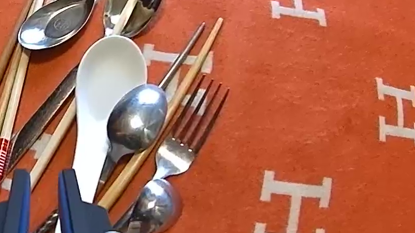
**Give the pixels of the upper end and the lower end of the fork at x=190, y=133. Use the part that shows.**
x=218, y=81 and x=158, y=183

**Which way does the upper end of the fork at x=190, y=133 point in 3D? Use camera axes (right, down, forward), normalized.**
x=0.45, y=-0.79, z=0.42

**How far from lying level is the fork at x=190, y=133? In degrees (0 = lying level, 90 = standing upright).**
2 degrees

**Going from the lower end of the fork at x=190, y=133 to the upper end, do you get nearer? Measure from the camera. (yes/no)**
no

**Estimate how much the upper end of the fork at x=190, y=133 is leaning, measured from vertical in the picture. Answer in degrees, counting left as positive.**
-30

